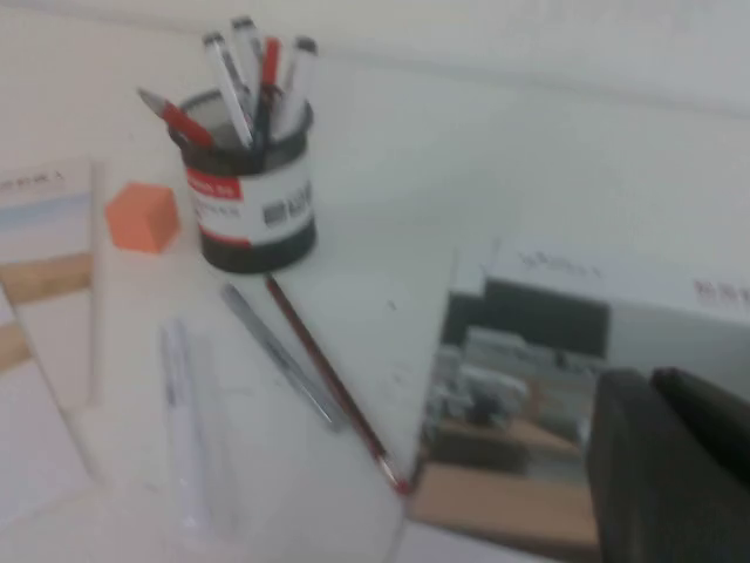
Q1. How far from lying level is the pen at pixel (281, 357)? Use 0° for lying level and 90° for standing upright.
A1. 0°.

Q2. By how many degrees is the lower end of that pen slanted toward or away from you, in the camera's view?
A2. 42° toward.

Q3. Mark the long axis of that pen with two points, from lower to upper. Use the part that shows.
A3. (340, 428) and (222, 287)

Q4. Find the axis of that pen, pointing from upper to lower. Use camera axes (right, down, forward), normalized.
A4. (0.57, 0.51, -0.65)

